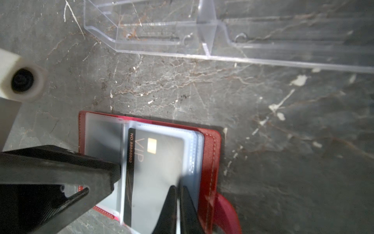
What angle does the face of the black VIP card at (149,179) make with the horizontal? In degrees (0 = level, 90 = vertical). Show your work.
Normal (right, down, forward): (-0.40, 0.02, -0.92)
Up: (-0.39, 0.04, -0.92)
Result: 1°.
